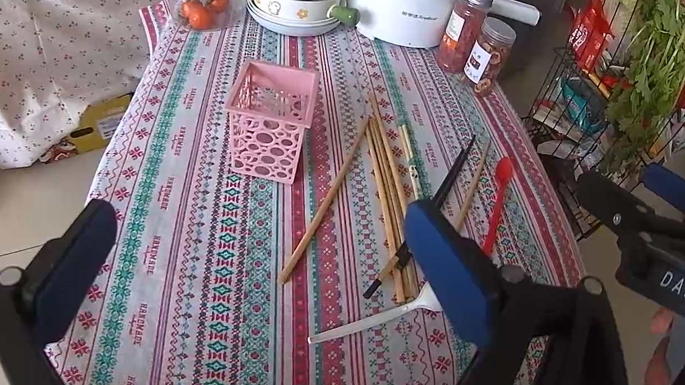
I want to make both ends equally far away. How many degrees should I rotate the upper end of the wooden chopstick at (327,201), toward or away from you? turn it 36 degrees toward me
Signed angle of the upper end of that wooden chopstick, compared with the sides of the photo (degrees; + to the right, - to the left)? 28
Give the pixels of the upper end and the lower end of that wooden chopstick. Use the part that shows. (369,116) and (280,283)
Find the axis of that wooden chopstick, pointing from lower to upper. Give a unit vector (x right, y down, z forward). (0.36, -0.73, 0.58)
